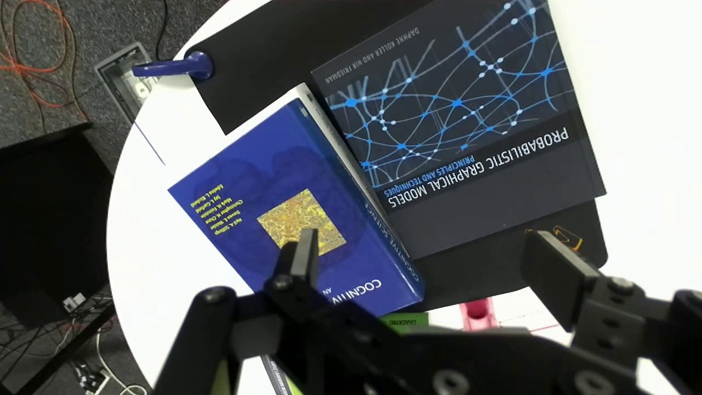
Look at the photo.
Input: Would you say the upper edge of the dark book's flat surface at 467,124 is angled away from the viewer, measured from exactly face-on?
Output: no
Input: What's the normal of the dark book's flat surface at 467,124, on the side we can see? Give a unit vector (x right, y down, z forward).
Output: (-0.16, 0.41, -0.90)
